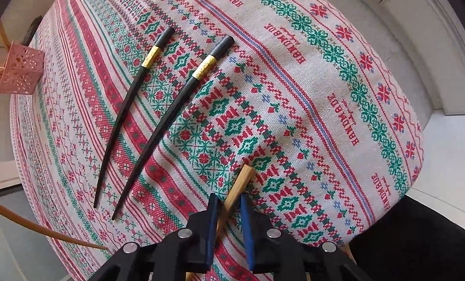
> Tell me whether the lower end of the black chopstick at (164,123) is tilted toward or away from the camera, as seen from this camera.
away from the camera
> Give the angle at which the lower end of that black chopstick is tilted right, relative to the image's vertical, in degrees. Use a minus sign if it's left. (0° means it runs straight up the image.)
-33
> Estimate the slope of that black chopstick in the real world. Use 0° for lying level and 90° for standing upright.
1 degree
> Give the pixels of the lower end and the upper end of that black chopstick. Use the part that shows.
(113,220) and (231,36)
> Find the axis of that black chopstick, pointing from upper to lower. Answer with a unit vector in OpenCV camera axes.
(-0.61, 0.78, 0.13)
